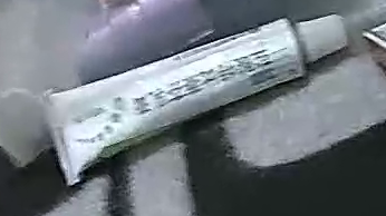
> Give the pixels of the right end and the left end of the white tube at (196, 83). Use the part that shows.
(344, 25) and (52, 143)
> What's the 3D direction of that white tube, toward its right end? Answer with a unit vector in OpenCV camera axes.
x=0.93, y=-0.36, z=-0.11
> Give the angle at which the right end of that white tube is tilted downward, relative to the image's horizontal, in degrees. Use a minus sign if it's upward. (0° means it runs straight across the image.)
-22
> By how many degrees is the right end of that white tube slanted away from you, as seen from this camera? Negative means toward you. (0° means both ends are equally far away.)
-6
